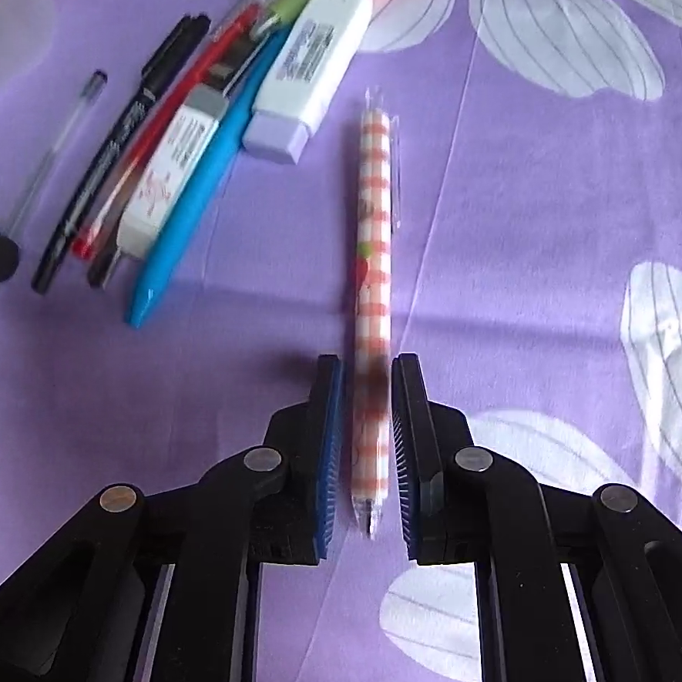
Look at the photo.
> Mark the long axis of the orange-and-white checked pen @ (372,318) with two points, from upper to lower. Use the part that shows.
(376,99) and (367,535)
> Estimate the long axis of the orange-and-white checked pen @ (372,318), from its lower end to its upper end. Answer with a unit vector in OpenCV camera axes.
[0.04, -0.98, 0.17]
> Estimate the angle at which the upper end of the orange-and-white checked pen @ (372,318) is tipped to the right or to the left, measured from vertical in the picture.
right by 1 degree
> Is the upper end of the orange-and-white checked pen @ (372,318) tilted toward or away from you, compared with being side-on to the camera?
away
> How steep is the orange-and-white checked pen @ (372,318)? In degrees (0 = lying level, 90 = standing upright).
1 degree
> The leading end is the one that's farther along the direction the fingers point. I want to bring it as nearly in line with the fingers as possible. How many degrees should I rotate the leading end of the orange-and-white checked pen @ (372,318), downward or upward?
turn it down by 54 degrees
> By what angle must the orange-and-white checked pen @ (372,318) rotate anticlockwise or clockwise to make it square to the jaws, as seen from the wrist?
turn it anticlockwise by 1 degree
